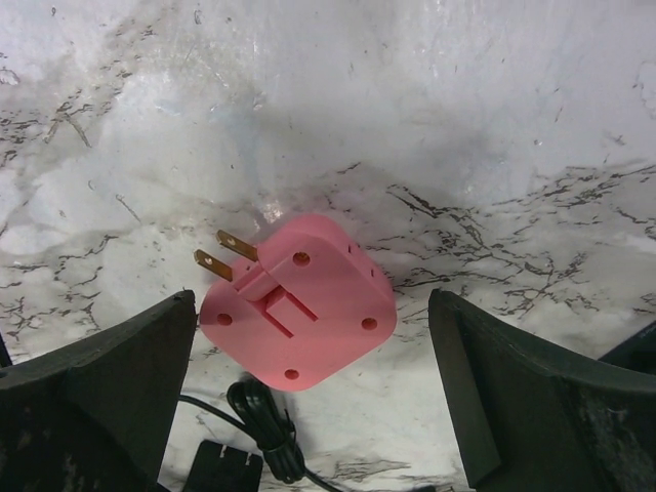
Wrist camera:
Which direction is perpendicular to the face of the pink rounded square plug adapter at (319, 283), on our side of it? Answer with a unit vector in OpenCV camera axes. x=-0.03, y=0.51, z=-0.86
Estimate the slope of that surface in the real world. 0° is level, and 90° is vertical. 3 degrees
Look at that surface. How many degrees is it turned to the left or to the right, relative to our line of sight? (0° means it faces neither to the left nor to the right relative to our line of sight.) Left by 4 degrees
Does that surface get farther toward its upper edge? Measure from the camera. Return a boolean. False
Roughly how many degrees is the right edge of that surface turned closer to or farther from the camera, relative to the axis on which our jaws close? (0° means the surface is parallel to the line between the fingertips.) Closer by 1 degree
